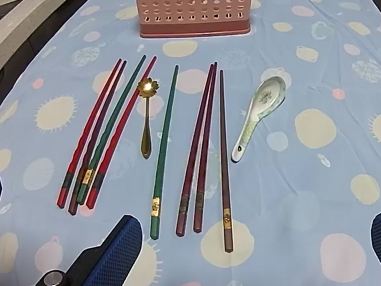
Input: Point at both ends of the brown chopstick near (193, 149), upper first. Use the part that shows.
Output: (212, 64) and (179, 236)
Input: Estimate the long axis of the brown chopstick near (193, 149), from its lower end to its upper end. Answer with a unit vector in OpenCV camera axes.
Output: (0.17, -0.80, 0.58)
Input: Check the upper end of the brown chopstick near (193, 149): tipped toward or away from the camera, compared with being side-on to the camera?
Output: Away from the camera.
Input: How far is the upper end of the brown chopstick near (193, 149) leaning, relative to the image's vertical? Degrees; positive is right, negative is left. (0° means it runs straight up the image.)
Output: 11
